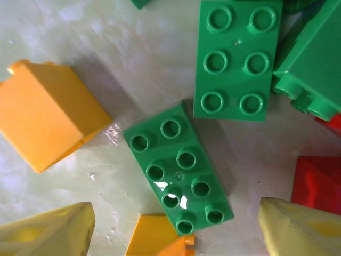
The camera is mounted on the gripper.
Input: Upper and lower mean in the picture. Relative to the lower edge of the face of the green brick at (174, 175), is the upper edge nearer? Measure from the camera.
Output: yes
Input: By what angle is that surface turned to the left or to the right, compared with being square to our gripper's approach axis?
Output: 7 deg to the left
